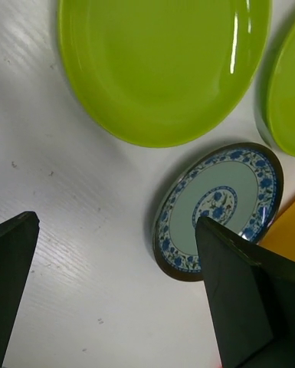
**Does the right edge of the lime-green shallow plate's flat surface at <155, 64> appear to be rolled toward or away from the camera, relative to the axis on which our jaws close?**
away from the camera

